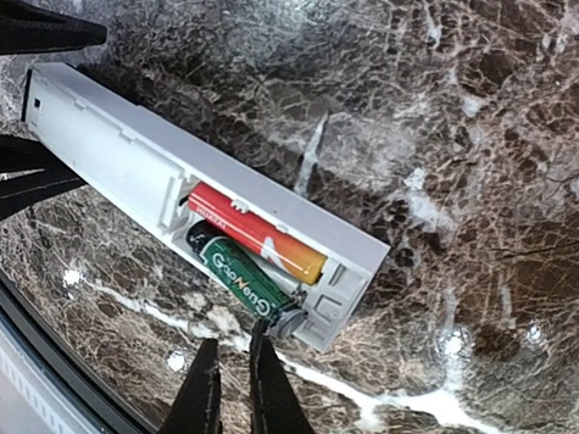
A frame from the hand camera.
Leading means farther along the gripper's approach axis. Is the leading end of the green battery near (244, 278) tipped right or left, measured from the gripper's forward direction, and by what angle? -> left by 38°
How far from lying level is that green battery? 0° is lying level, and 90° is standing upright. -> 15°
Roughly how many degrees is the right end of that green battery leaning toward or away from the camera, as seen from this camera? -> toward the camera by 29°
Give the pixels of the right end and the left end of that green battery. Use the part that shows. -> (296, 328) and (192, 226)
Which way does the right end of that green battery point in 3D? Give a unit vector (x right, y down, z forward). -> [0.69, 0.54, -0.48]
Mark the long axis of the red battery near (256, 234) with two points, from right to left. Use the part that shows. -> (321, 275) and (191, 192)
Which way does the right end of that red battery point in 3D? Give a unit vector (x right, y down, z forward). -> [0.82, 0.49, -0.30]
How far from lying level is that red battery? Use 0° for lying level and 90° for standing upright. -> 2°
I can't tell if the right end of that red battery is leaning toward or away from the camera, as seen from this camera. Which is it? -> toward the camera
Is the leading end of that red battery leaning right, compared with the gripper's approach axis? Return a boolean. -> false
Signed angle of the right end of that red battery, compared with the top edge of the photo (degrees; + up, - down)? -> -33
